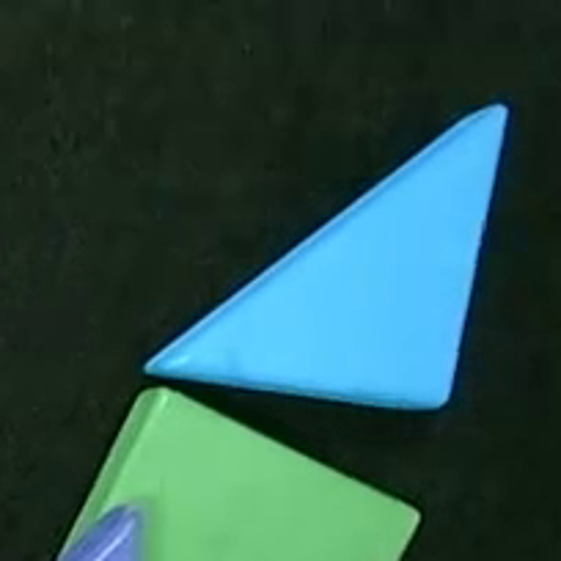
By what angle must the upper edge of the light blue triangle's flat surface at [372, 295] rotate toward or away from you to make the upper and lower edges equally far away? turn it 4 degrees toward me
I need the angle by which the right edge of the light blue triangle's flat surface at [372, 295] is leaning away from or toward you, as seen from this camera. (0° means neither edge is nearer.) 26 degrees away
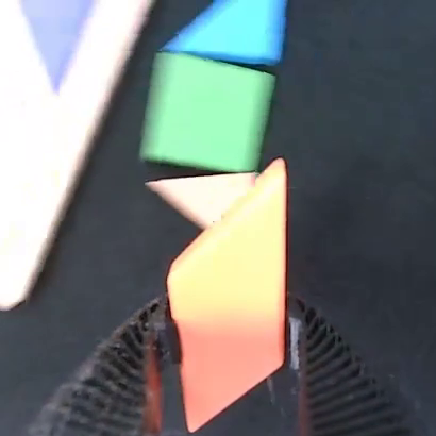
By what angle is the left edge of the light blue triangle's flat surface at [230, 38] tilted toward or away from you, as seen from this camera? 8 degrees toward
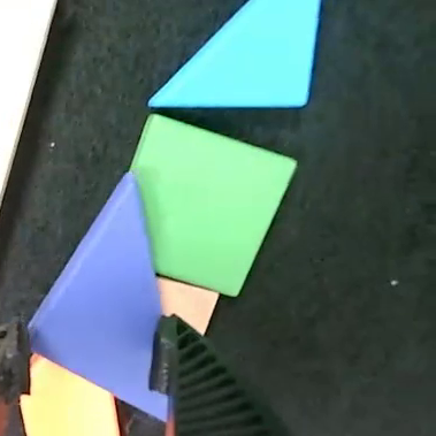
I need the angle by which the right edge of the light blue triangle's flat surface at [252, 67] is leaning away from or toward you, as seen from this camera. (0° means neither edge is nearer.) 17 degrees away
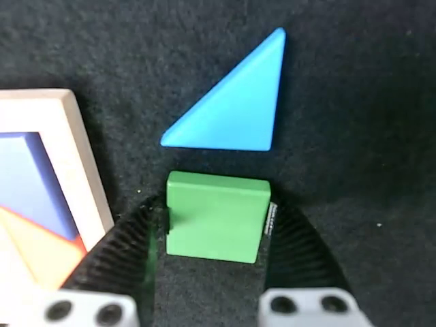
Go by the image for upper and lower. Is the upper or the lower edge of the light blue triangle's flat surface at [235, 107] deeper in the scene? lower
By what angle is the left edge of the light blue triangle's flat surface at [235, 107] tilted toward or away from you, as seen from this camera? 1 degree away
